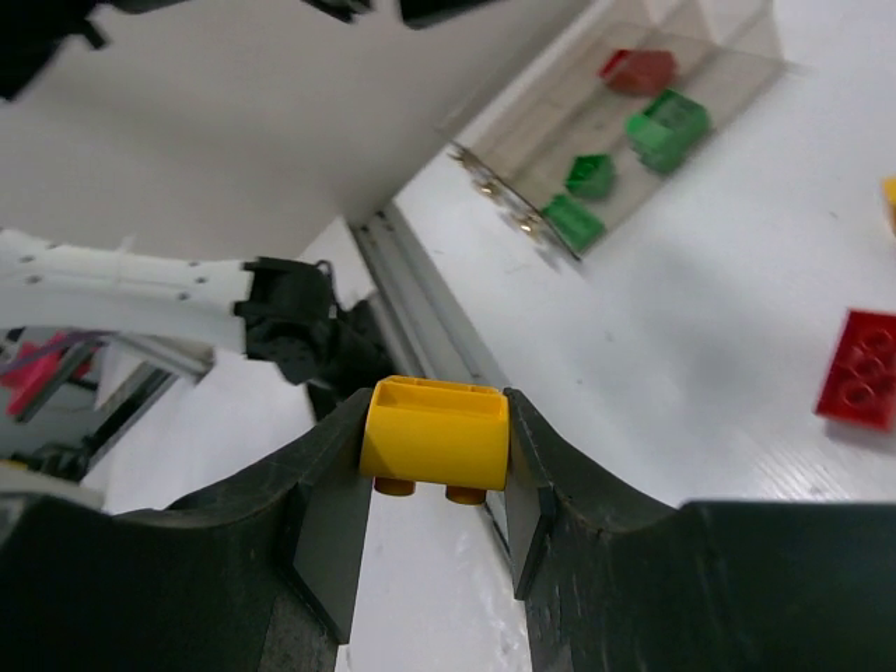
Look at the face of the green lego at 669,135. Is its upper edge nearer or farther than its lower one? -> nearer
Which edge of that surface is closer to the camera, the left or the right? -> the left edge
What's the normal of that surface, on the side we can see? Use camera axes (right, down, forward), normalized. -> [0.36, 0.55, -0.75]
